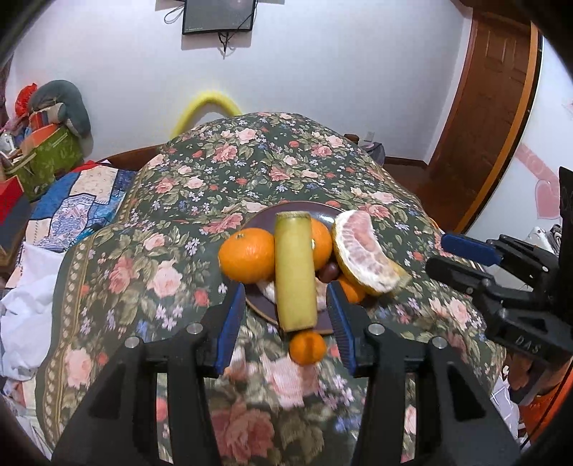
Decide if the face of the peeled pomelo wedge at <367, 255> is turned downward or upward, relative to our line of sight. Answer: Upward.
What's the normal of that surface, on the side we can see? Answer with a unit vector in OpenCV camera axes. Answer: [-0.01, -0.65, -0.76]
